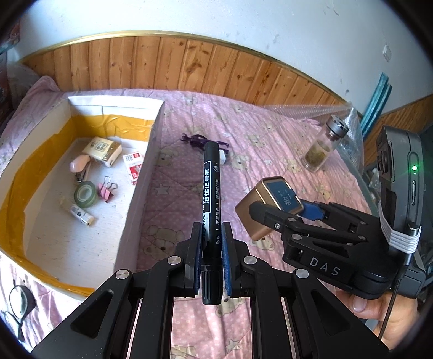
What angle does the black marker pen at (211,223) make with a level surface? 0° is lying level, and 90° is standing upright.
9 deg

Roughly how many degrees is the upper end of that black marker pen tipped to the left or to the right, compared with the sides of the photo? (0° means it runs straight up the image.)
0 deg

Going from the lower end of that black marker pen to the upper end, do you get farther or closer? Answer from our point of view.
Farther

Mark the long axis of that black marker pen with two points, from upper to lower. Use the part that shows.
(212,141) and (211,304)

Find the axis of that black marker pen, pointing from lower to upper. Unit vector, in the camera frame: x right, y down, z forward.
[-0.01, -0.87, 0.50]

